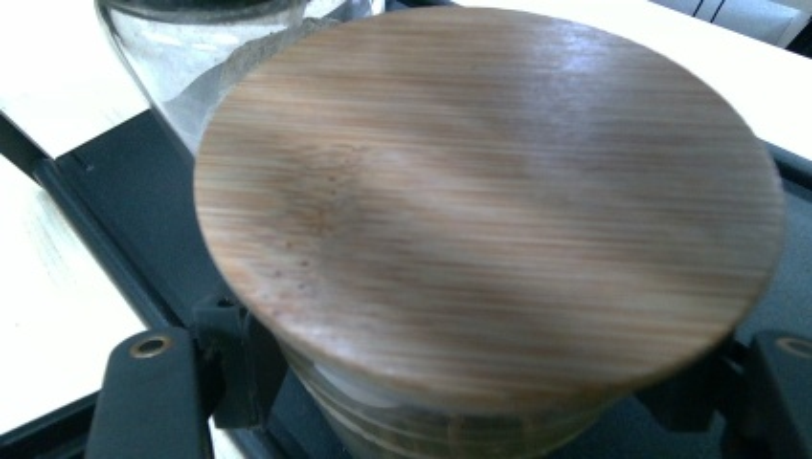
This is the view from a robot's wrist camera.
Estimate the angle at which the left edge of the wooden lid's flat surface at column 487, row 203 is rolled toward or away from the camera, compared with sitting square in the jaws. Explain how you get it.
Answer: Normal (right, down, forward): [-0.01, -0.56, -0.83]
Line between the fingertips: [1.00, 0.01, 0.01]
Result: 1 degree away.
